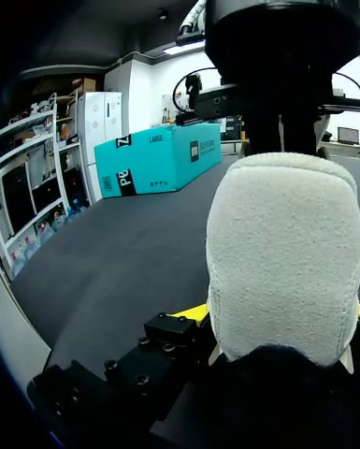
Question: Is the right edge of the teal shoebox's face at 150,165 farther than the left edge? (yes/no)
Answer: No

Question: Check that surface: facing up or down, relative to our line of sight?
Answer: Down

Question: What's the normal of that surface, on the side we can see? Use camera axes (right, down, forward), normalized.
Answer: x=-0.39, y=0.48, z=-0.79

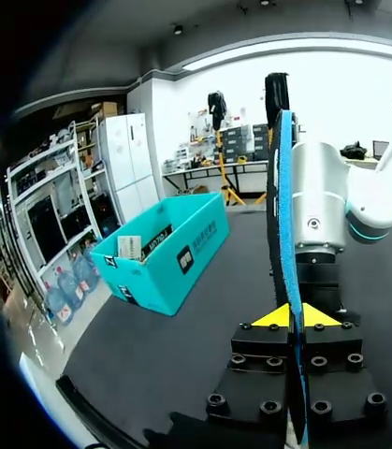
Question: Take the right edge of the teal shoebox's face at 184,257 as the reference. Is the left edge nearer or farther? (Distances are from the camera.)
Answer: Nearer

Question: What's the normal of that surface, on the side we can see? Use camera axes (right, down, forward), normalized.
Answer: x=0.81, y=-0.02, z=-0.58

